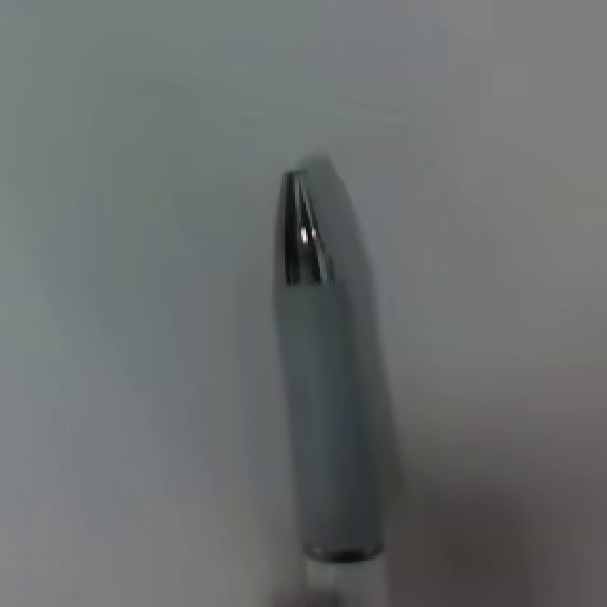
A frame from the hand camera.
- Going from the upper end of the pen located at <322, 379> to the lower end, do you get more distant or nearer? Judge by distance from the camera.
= more distant
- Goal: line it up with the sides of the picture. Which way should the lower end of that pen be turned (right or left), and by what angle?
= turn it left by 8°
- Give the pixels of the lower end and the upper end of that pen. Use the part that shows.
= <353, 606> and <293, 171>
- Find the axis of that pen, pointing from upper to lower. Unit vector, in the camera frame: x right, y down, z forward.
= [0.11, 0.99, 0.10]
